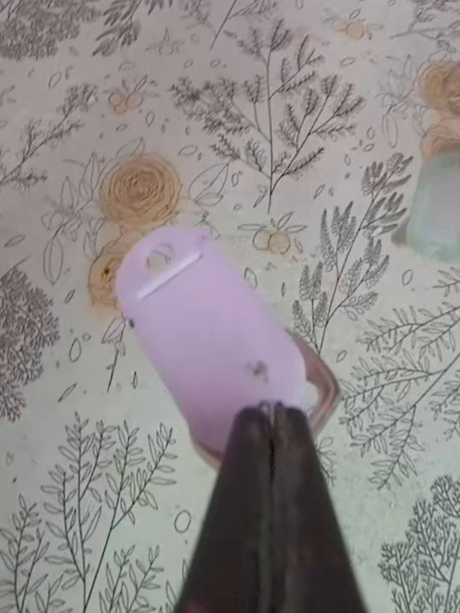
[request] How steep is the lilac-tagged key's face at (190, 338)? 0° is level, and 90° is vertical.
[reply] 18 degrees
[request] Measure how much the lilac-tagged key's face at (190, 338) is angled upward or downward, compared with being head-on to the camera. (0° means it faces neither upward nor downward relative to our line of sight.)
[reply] 28 degrees up
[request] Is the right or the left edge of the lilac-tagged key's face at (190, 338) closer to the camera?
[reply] right
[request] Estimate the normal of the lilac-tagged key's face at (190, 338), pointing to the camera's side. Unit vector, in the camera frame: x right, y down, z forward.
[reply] x=-0.24, y=-0.48, z=-0.84
